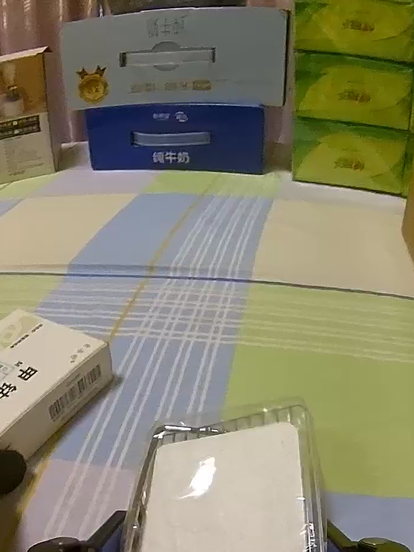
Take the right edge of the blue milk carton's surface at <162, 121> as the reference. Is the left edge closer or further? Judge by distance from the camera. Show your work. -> Normal (right, down, forward): (-0.23, 0.43, -0.87)
Result: further
